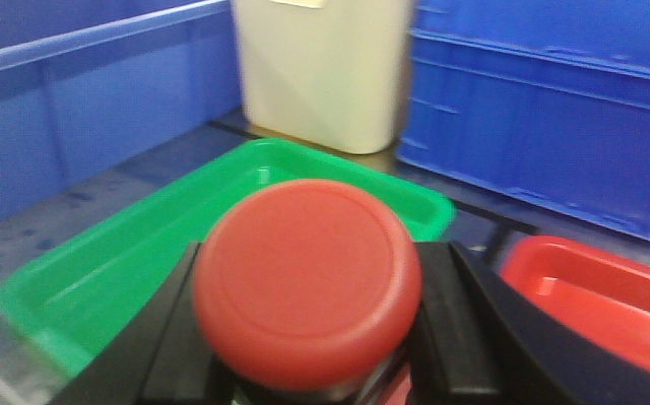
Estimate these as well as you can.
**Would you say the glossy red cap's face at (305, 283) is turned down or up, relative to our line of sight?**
Up.

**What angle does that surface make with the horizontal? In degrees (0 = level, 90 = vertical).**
15 deg.

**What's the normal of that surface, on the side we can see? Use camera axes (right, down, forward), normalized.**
[0.02, -0.66, -0.75]

